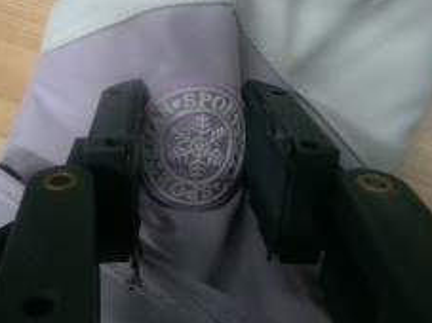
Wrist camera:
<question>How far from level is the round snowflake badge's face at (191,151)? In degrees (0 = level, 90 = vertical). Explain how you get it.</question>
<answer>Normal (right, down, forward): (0.04, 0.07, -1.00)
Up: (-0.09, -0.16, -0.98)
Result: 15°.</answer>
